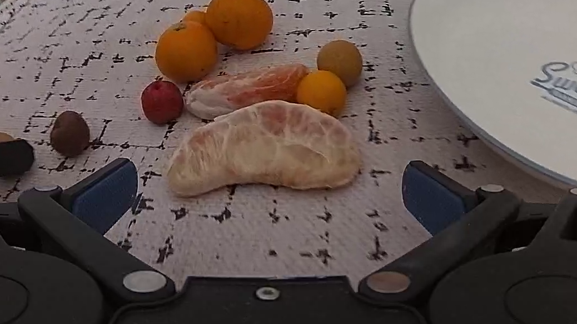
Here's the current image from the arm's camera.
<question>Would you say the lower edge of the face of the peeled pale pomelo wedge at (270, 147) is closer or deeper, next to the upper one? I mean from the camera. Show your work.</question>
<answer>Normal (right, down, forward): x=-0.15, y=-0.38, z=-0.91
Result: closer</answer>
